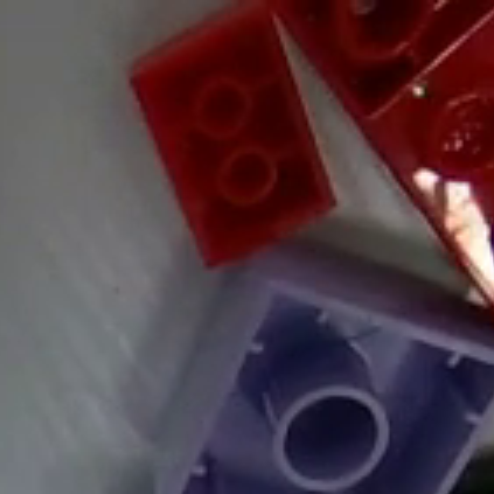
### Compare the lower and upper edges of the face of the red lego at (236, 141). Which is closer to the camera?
Upper.

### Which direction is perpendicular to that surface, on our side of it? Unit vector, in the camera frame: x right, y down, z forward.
[0.06, 0.26, -0.96]

